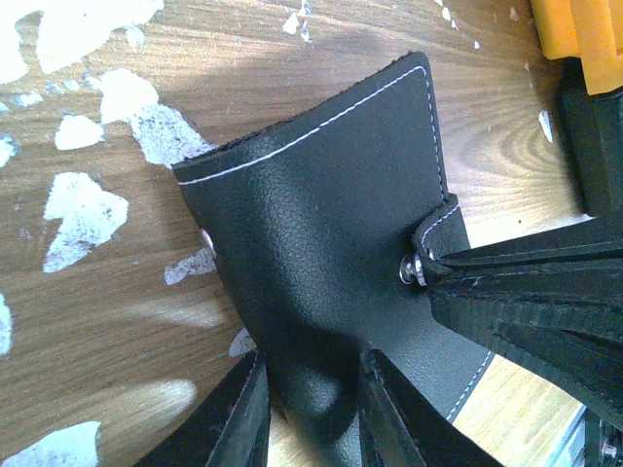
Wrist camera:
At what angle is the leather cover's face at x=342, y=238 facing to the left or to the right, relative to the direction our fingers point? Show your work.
Normal (right, down, forward): x=0.65, y=0.12, z=-0.75
Fingers: x=0.00, y=-0.42, z=0.91
Result: 42° right
